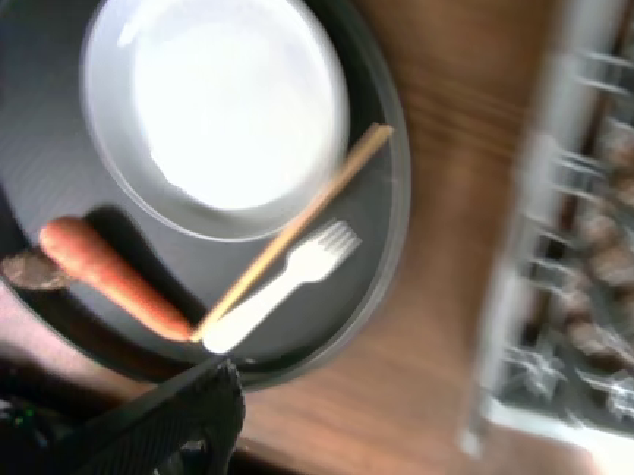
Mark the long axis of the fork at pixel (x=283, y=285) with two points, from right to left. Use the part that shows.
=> (x=351, y=229) and (x=207, y=348)
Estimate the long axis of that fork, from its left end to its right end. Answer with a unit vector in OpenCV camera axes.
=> (0.66, -0.58, -0.48)
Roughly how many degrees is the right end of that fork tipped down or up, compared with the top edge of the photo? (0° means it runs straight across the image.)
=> 40° up
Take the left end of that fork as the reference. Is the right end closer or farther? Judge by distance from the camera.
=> Closer
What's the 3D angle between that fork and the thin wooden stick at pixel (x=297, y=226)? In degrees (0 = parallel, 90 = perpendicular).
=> 6°
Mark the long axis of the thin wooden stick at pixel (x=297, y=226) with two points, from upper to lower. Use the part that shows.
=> (x=389, y=126) and (x=191, y=340)
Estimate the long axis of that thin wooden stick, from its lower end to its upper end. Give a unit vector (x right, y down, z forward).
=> (0.59, -0.64, -0.49)
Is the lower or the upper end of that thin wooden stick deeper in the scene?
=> Lower
